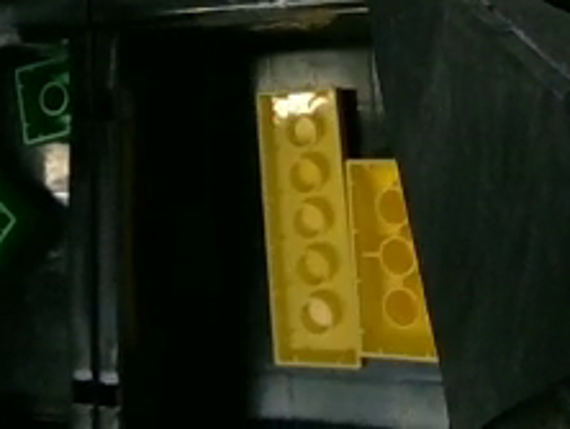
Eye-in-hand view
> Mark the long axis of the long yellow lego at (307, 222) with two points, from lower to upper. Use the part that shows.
(319, 366) and (295, 91)
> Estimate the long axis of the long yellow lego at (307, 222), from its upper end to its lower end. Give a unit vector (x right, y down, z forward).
[0.06, 1.00, 0.05]
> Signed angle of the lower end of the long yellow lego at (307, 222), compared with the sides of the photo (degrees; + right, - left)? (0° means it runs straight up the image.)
5
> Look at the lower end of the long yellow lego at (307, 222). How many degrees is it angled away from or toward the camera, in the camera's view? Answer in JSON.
{"direction": "away", "degrees": 3}
